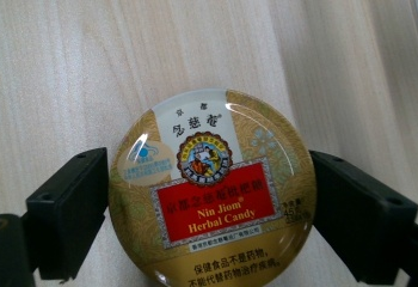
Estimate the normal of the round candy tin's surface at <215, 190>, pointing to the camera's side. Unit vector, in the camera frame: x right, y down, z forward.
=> x=0.12, y=-0.03, z=-0.99
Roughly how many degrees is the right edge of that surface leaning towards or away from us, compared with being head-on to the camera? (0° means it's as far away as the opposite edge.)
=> 8° away from us
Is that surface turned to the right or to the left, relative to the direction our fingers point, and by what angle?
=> 0°
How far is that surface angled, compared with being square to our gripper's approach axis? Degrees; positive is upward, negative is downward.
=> 20
